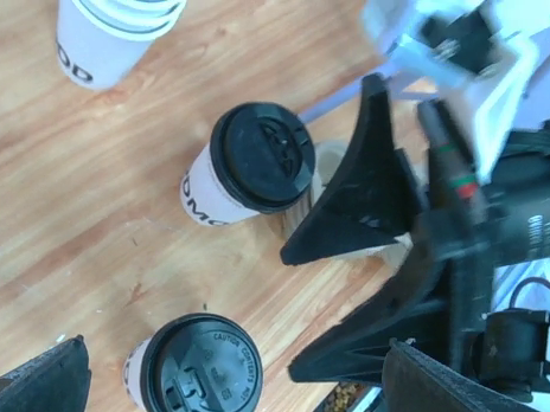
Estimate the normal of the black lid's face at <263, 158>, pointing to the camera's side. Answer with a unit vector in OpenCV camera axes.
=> [0.55, -0.28, -0.78]
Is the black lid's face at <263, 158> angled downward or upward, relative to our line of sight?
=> Up.
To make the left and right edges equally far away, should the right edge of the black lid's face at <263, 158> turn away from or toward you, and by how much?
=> Turn it toward me by 35°.
